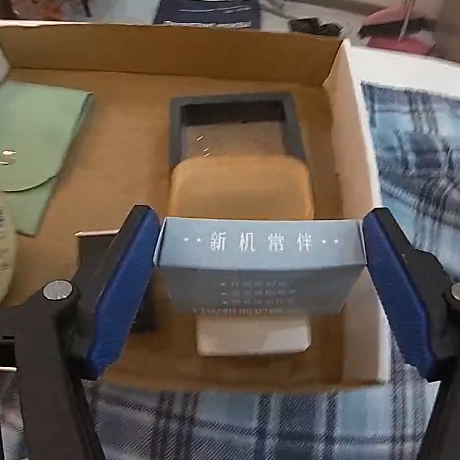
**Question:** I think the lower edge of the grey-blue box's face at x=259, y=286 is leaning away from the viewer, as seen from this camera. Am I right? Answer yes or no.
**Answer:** yes

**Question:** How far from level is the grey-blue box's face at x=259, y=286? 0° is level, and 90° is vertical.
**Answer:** 79 degrees

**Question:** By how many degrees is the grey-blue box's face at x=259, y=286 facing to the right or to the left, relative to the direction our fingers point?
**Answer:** 1 degree to the right

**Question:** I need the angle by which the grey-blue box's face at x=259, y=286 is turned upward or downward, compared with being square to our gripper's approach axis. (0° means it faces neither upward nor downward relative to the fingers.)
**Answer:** 25 degrees downward

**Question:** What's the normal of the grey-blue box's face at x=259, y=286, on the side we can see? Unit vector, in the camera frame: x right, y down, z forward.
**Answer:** x=-0.03, y=0.84, z=-0.55

